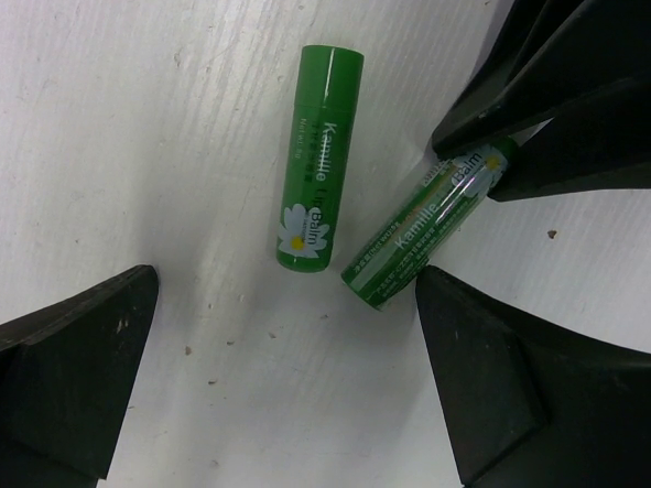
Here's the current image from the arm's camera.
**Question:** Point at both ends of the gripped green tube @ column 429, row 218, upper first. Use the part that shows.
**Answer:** column 505, row 133 and column 359, row 295

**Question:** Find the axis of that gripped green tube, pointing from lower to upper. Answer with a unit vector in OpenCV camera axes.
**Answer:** x=0.64, y=-0.75, z=-0.17

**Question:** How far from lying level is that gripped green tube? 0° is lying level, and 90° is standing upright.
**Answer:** 1°.

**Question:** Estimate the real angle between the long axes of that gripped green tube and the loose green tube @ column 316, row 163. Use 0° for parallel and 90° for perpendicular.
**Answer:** 31°.

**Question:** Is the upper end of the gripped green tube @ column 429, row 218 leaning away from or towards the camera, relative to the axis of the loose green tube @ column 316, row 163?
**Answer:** Away from the camera.

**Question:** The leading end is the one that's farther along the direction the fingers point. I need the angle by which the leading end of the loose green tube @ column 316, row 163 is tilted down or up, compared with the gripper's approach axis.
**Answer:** Up by 52°.

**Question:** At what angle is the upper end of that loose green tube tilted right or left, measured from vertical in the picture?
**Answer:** Right by 9°.

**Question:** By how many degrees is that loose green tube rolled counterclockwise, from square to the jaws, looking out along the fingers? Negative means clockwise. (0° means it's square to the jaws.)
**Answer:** -11

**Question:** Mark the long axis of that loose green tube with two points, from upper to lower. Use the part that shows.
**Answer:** column 334, row 46 and column 299, row 271

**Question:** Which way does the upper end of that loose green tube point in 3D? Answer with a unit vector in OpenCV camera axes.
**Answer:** x=0.16, y=-0.96, z=-0.24

